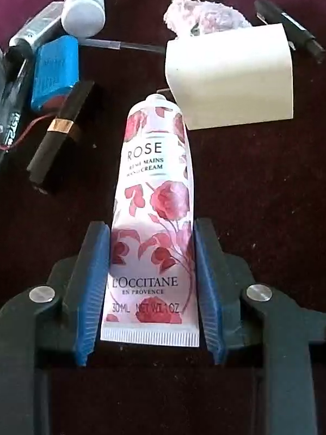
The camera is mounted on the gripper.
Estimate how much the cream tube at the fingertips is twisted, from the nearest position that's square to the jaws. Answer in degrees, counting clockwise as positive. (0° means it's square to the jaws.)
1
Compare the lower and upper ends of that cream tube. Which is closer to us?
The lower end.
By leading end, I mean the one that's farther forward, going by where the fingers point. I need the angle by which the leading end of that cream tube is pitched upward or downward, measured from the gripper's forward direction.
47 degrees upward.
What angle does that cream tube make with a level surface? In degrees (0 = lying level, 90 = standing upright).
4 degrees.
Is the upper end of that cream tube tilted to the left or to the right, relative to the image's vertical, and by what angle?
0 degrees.
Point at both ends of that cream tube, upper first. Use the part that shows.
(155, 94) and (153, 347)
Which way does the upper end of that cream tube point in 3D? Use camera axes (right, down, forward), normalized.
(0.00, -0.96, 0.28)
